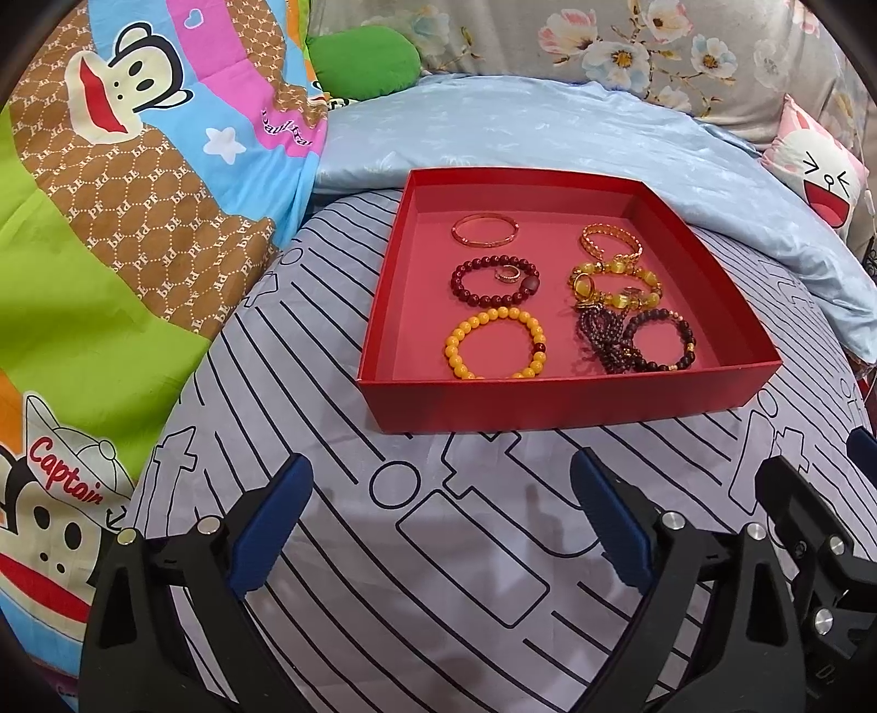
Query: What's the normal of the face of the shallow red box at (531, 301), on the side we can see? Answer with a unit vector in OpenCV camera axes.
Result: [-0.07, -0.62, -0.78]
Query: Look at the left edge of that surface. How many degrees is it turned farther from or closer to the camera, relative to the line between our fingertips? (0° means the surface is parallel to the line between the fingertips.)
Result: 5° farther
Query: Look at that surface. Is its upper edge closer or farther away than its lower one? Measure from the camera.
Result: farther away
